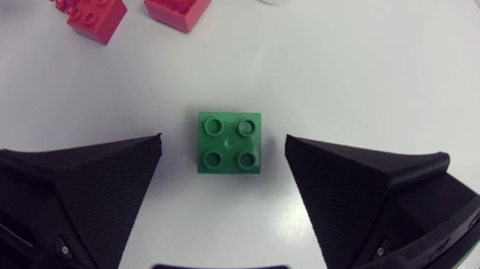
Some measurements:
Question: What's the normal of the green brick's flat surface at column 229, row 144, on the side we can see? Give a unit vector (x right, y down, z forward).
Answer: [0.06, -0.04, -1.00]

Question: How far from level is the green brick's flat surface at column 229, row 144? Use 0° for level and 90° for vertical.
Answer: 3°

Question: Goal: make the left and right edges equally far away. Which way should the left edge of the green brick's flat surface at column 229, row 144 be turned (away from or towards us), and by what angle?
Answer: turn it 1° away from us

